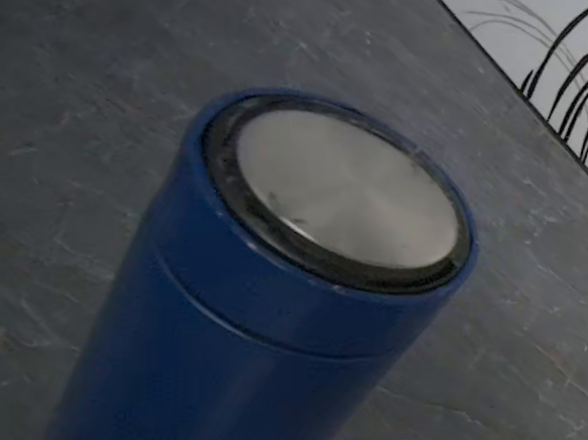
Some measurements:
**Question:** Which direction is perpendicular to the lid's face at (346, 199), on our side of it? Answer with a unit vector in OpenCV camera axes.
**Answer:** x=0.36, y=-0.54, z=-0.76

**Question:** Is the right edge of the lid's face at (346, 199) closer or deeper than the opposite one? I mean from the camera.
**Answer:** Deeper.

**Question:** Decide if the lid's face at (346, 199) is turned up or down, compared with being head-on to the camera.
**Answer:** Up.

